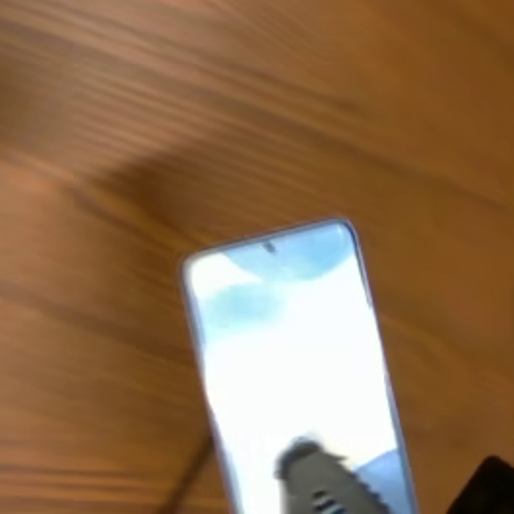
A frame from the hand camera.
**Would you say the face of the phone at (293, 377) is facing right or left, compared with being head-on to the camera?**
Right

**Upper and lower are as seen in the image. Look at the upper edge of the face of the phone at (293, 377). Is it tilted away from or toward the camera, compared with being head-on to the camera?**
Toward

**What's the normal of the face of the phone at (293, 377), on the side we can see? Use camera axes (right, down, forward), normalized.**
(0.16, 0.15, -0.98)

